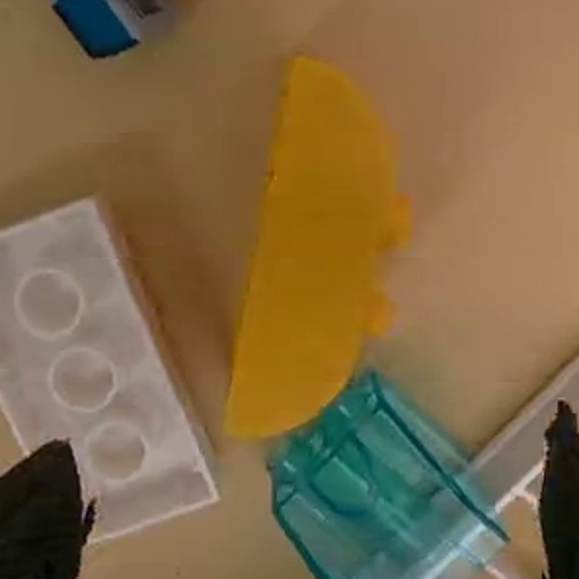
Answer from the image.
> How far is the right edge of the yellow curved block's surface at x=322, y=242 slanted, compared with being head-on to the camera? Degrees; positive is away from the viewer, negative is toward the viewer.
7
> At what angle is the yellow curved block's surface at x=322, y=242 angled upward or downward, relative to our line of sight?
Down by 10°.
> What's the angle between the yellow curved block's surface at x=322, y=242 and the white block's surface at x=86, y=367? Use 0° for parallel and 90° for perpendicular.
1°.
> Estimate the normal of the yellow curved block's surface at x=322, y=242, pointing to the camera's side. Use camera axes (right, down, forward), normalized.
x=0.08, y=0.22, z=-0.97
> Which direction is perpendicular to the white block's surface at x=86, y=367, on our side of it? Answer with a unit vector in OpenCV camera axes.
x=0.07, y=0.21, z=-0.97
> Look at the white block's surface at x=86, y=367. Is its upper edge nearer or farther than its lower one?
Nearer.
